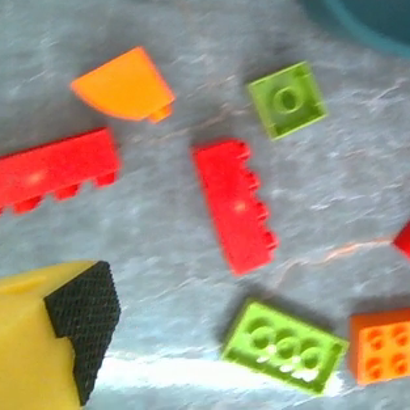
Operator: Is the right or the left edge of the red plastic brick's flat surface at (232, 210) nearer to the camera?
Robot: Left.
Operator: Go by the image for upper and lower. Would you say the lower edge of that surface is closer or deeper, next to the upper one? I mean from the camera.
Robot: Deeper.
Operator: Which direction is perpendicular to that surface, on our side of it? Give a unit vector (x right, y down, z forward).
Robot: x=0.10, y=0.20, z=-0.98
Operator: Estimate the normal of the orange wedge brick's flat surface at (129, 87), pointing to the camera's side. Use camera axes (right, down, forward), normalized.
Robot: x=0.14, y=0.20, z=-0.97
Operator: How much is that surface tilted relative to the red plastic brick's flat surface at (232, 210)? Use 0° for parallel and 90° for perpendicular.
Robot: 2°.
